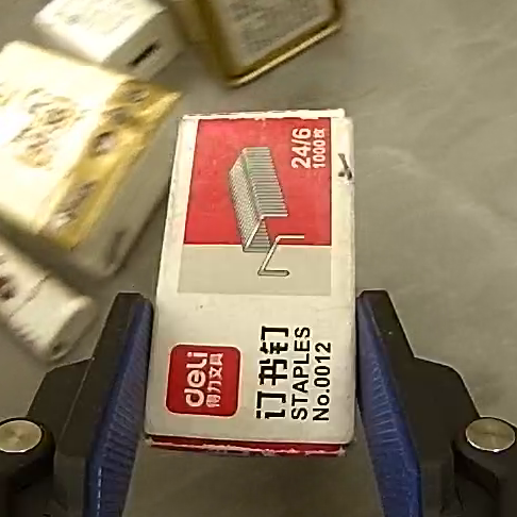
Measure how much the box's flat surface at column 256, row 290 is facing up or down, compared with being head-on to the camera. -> 18° up
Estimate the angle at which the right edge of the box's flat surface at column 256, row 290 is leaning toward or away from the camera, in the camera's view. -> 6° toward
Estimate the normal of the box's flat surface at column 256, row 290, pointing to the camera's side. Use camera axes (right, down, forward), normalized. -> (-0.10, -0.36, -0.93)
